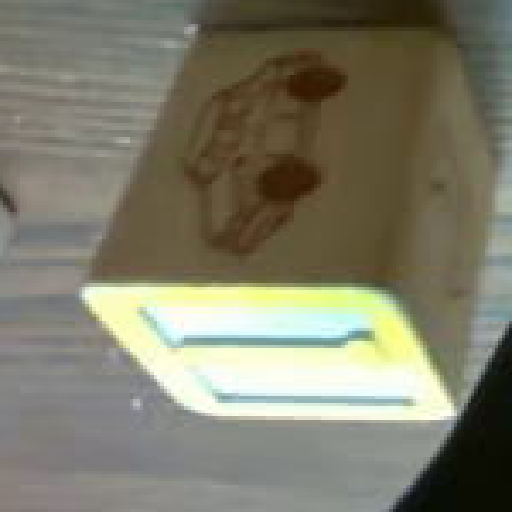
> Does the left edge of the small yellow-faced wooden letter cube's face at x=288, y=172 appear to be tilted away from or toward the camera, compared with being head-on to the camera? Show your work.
Normal (right, down, forward): (-0.34, -0.44, -0.83)
Result: away
